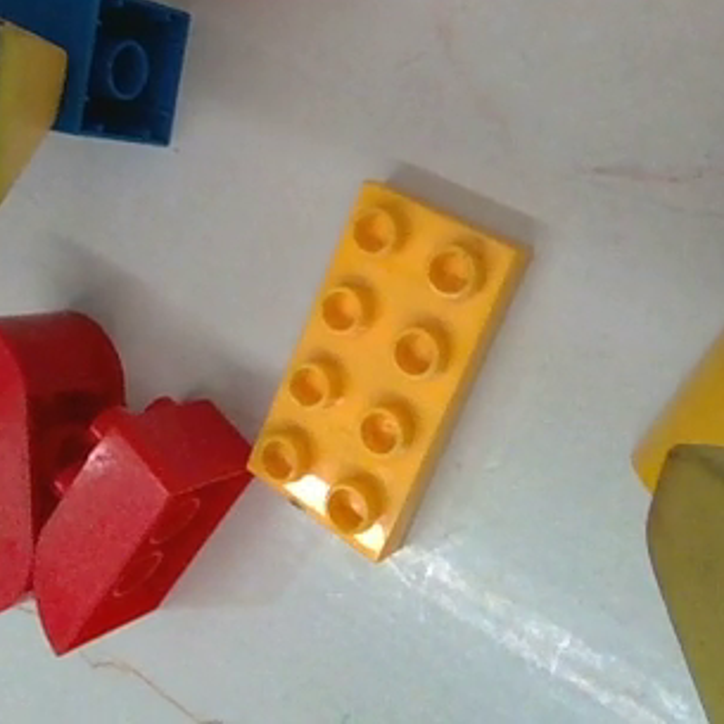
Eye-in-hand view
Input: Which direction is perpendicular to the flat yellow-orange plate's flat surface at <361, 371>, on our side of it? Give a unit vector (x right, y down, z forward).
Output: x=-0.45, y=0.09, z=-0.89
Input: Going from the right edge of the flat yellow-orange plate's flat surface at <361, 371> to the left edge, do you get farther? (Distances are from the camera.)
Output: Yes.
